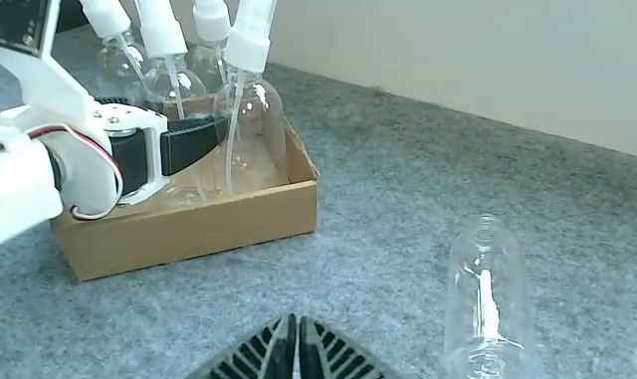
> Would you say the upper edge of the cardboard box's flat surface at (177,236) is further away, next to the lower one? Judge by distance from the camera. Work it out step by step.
Normal (right, down, forward): [0.31, 0.58, -0.76]
Result: No
